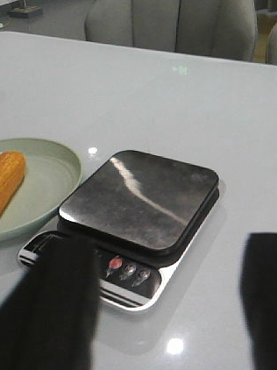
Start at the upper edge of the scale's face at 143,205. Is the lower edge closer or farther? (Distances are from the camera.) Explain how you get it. Normal (right, down, forward): x=-0.06, y=-0.80, z=-0.60
Result: Closer.
